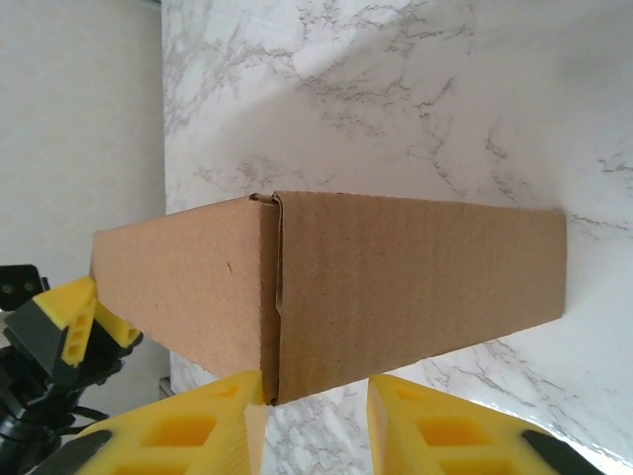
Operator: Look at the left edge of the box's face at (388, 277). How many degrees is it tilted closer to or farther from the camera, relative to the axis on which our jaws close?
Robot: 38° closer
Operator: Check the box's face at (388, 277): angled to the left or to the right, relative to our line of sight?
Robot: right
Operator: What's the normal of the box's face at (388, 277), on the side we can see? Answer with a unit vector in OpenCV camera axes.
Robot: [0.60, 0.05, -0.80]
